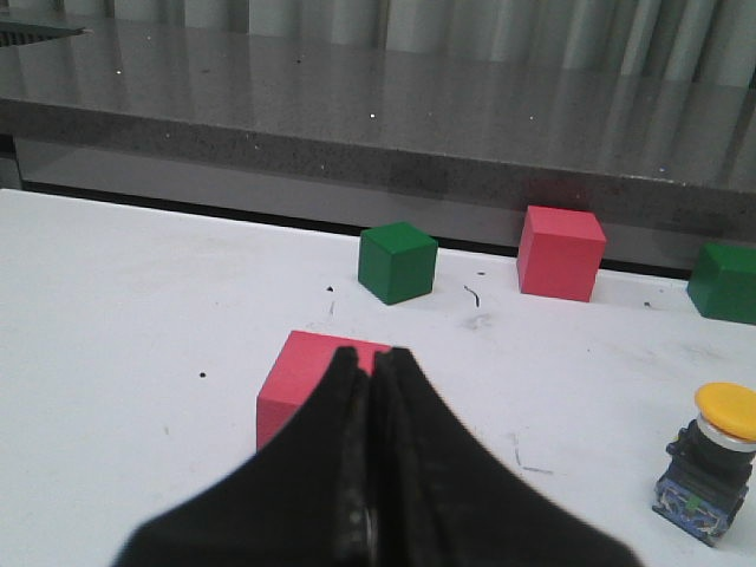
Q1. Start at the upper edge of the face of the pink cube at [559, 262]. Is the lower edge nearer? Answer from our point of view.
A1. no

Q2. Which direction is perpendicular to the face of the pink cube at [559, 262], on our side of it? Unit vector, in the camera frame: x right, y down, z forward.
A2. (-0.16, 0.50, -0.85)

